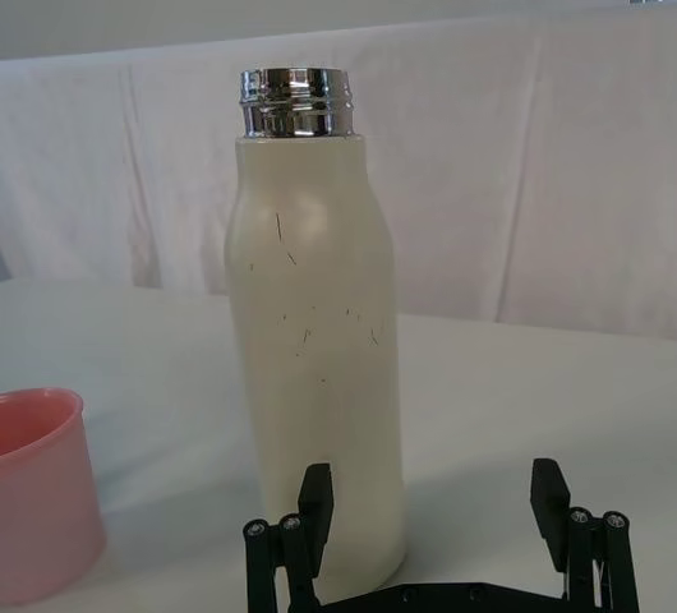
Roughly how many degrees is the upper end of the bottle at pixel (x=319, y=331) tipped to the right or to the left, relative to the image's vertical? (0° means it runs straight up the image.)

To the left by 10°.

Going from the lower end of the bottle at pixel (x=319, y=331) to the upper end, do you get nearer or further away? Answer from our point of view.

Nearer.

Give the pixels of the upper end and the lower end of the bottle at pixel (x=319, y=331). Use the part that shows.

(x=272, y=68) and (x=366, y=592)

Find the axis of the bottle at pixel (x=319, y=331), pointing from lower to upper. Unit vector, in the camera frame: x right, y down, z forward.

(-0.15, -0.96, -0.25)

